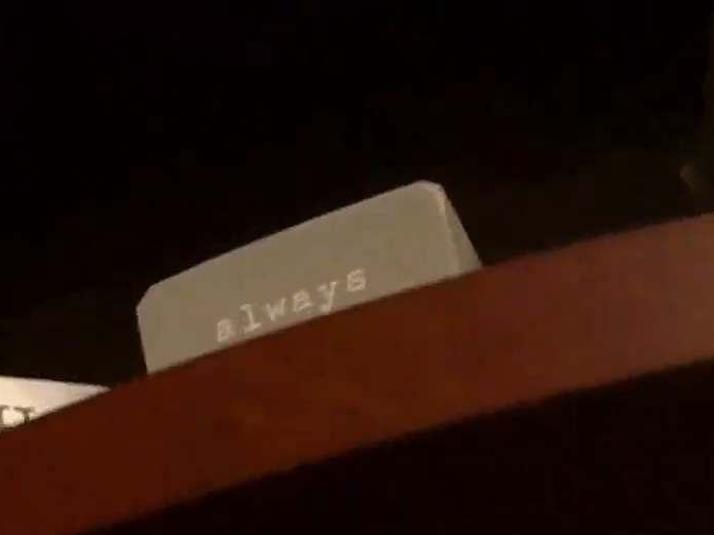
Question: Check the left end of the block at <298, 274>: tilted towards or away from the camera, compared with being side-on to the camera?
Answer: away

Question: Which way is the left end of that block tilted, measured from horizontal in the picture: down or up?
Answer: down

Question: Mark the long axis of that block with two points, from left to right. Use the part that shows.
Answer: <136, 338> and <467, 216>

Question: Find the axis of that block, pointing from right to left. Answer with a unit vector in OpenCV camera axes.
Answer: (-0.93, 0.31, 0.18)

